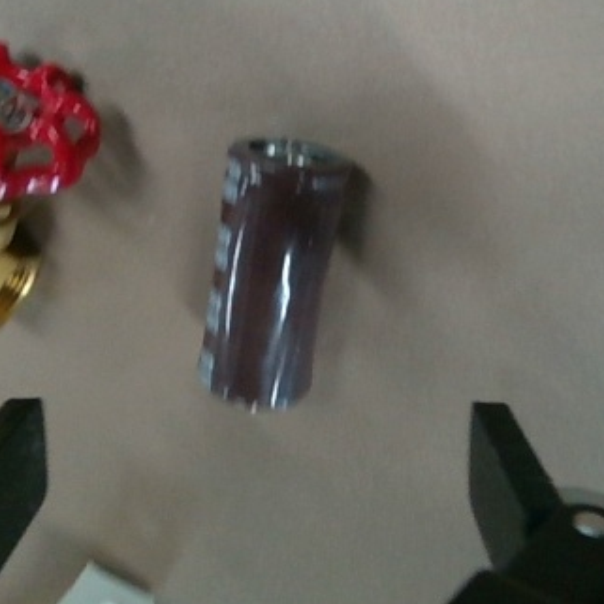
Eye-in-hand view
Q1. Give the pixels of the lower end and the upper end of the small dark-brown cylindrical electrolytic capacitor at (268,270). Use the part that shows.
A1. (249,408) and (286,138)

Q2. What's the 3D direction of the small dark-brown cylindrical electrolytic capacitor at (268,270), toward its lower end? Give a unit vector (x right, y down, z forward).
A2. [-0.14, 0.91, 0.40]

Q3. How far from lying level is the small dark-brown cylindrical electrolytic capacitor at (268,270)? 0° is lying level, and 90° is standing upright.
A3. 0°.

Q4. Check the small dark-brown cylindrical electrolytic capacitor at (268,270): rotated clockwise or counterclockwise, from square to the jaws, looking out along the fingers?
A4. Clockwise.

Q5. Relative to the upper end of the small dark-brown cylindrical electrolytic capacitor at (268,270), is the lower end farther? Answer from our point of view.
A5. Yes.

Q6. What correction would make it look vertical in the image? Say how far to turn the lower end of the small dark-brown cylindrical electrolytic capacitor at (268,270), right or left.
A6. Turn it right by 8°.

